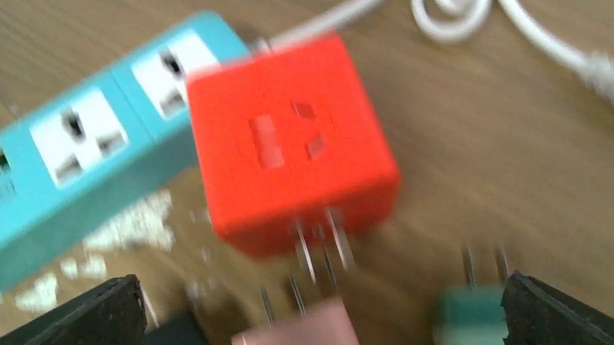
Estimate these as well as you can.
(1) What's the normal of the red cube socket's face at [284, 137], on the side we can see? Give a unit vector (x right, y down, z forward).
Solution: x=-0.10, y=-0.38, z=-0.92
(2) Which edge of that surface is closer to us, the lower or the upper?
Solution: lower
